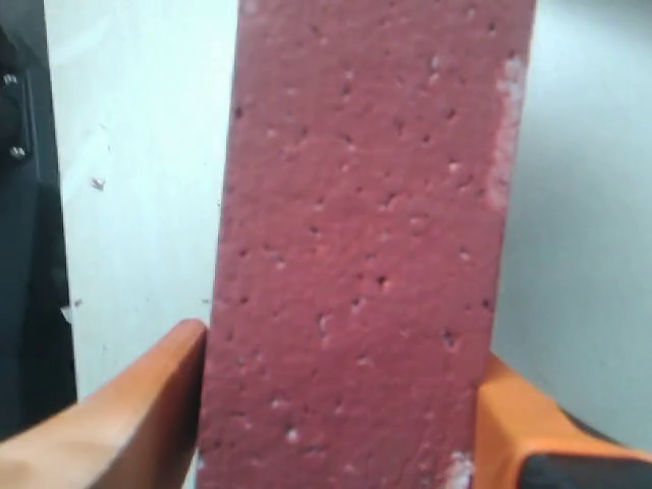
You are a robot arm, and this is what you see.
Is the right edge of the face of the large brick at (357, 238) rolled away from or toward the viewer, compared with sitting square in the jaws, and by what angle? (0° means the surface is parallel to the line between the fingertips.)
2° toward the viewer

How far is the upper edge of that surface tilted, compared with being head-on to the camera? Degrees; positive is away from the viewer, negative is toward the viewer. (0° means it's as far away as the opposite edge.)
-4

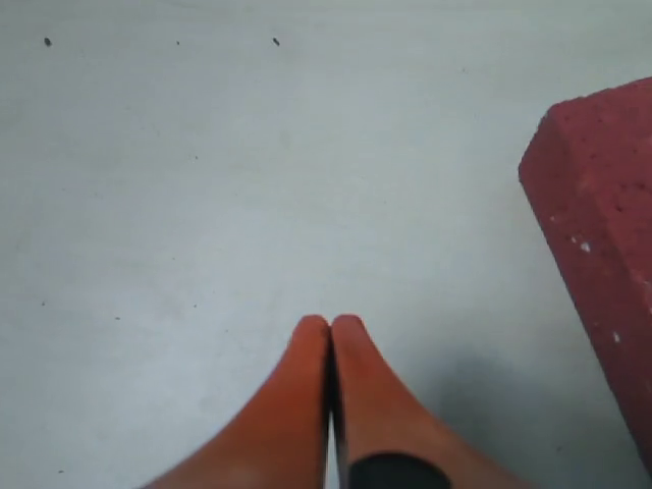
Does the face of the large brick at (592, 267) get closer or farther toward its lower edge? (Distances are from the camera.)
farther

